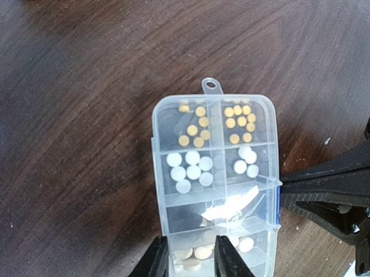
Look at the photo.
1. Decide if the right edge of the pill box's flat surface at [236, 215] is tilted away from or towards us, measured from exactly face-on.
away
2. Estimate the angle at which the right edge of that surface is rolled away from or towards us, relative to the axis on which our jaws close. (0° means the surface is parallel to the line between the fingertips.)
12° away
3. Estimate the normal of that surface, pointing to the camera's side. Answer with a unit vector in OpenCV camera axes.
(0.16, -0.05, -0.98)
